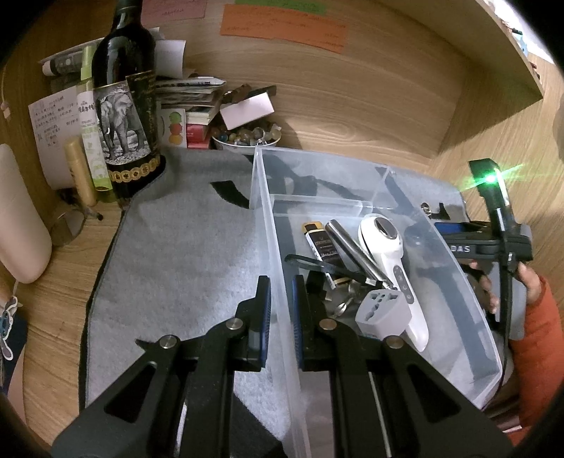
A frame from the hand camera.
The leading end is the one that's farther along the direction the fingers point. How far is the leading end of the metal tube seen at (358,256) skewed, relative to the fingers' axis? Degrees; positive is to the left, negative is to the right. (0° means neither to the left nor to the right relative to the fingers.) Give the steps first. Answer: Ends: upper (327,222); lower (389,290)
Axis, lower to upper (right, down, forward): [-0.45, -0.61, 0.66]
Fingers: [-0.01, -0.27, 0.96]
Result: 29
